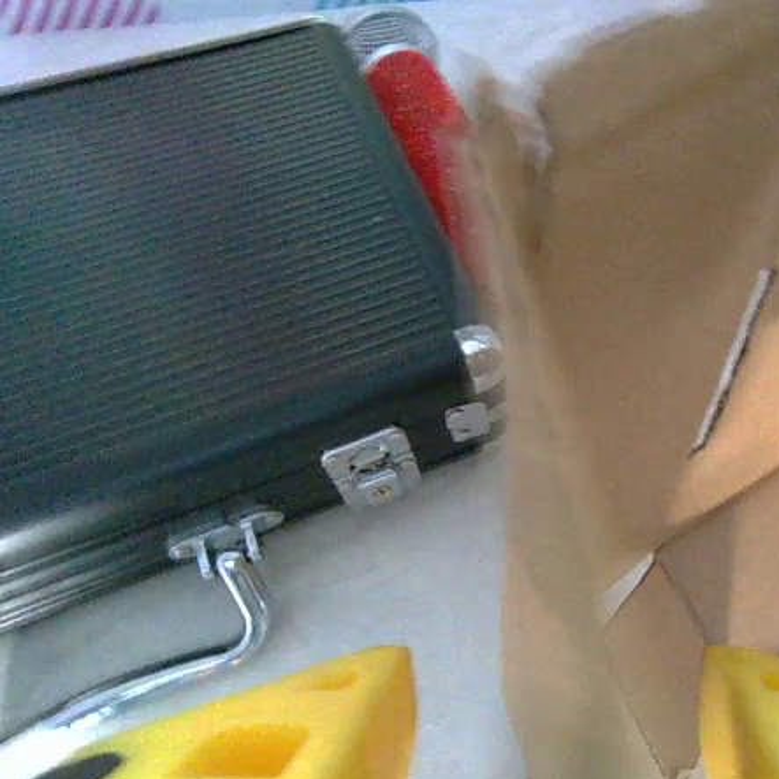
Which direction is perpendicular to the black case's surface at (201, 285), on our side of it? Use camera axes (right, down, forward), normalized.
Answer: x=-0.18, y=-0.52, z=-0.84
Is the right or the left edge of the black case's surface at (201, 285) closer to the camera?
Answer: Right
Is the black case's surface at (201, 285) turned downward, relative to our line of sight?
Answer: No
